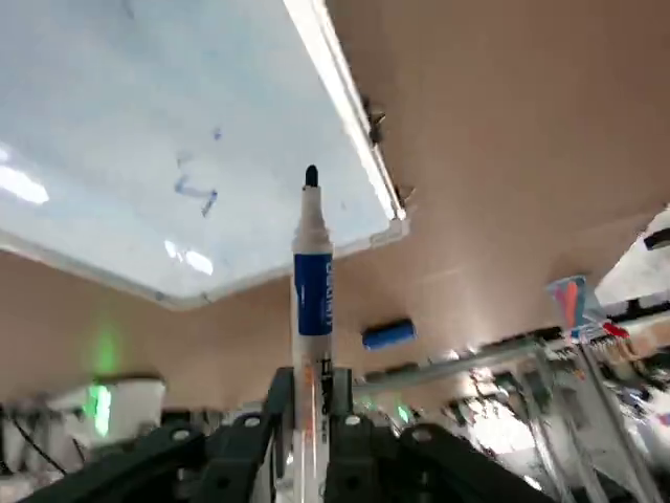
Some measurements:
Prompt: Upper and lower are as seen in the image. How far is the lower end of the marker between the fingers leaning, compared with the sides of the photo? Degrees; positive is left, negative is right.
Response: 0

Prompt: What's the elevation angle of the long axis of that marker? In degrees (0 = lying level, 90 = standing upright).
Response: 61 degrees

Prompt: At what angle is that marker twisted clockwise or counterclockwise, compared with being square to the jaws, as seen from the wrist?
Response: 0 degrees

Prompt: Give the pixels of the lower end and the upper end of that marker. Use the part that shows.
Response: (314, 502) and (311, 166)

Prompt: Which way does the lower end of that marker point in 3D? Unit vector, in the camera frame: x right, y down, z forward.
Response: (0.01, 1.00, 0.02)

